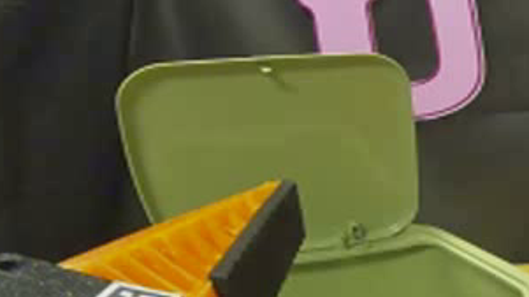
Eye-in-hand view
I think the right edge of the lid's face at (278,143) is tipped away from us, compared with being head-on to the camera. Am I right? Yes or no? yes
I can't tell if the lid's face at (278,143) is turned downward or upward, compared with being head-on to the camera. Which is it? down
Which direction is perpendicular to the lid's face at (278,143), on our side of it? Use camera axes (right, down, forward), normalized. (0.15, 0.25, -0.96)
